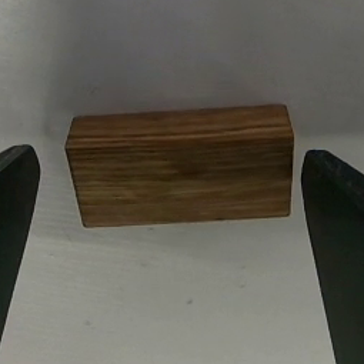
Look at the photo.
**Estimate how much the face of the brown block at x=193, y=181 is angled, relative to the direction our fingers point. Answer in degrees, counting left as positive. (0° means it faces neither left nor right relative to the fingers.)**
-1

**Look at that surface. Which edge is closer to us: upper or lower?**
the upper edge

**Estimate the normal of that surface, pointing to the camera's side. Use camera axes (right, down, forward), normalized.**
(0.00, 0.63, -0.78)

